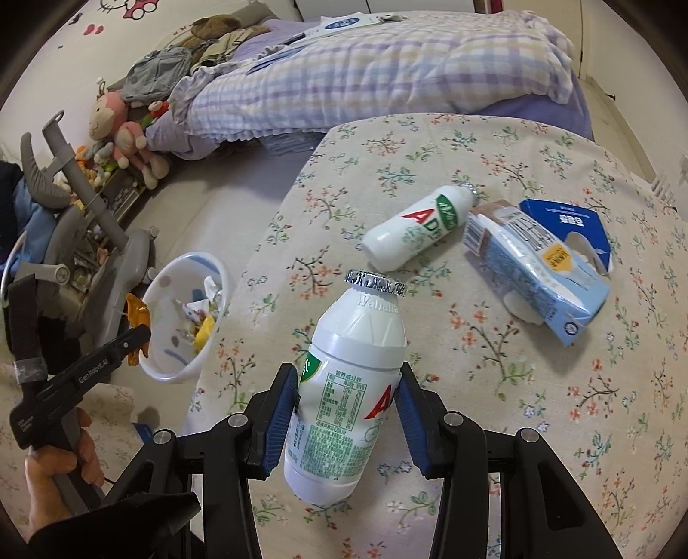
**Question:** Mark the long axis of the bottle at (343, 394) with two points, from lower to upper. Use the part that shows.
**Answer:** (314, 505) and (370, 280)

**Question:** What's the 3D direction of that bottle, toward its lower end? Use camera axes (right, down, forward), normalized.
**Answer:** (-0.22, 0.97, -0.07)

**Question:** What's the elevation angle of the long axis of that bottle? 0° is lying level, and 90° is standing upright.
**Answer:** 20°

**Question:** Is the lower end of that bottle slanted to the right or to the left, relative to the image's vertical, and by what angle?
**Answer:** 14° to the left

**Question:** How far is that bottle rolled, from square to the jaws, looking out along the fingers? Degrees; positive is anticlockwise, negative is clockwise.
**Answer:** -13

